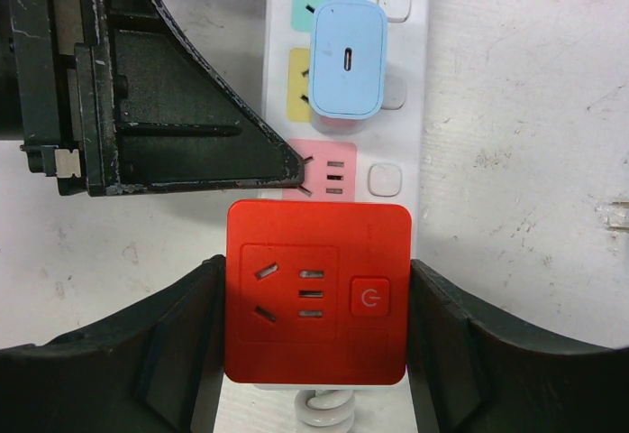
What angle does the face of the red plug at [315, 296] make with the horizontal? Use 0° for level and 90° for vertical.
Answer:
10°
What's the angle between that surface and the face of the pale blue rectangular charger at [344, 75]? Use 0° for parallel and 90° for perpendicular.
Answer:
4°
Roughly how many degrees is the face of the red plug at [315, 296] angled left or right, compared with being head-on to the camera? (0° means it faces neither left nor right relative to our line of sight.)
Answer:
Left by 1°
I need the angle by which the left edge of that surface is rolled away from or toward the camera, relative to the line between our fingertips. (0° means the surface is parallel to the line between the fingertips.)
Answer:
0°
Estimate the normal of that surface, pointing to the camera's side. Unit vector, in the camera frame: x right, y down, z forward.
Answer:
(-0.02, 0.00, -1.00)
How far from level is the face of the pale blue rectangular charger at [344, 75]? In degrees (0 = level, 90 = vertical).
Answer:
8°
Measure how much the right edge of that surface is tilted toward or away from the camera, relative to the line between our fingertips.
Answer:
Toward the camera by 3°
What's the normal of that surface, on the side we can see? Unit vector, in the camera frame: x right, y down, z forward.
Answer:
(-0.07, 0.04, -1.00)
